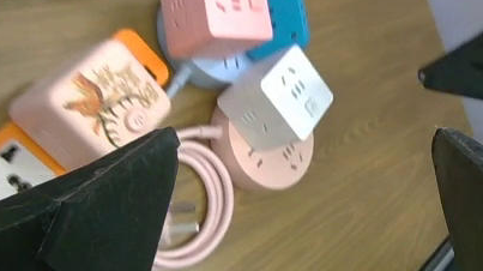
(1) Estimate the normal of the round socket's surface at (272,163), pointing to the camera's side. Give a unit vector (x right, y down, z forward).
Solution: [0.59, -0.17, -0.79]
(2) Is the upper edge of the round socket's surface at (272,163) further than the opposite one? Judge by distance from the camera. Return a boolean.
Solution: True
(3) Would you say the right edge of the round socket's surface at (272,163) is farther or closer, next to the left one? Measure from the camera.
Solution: Farther.
